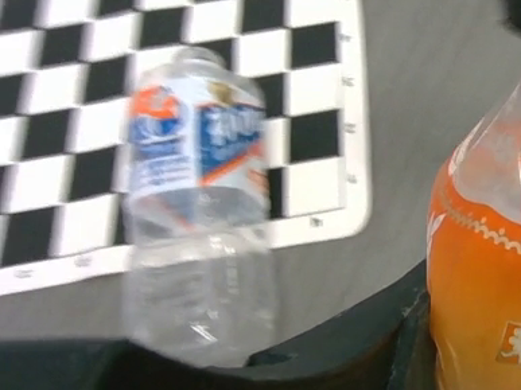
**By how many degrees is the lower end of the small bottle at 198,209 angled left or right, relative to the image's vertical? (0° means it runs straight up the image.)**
1° right.

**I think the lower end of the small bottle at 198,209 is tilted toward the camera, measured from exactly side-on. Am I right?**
Yes.

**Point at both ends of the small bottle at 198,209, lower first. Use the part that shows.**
201,372 and 196,48

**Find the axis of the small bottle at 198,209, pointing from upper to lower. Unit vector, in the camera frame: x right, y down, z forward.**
(0.05, 0.94, -0.33)

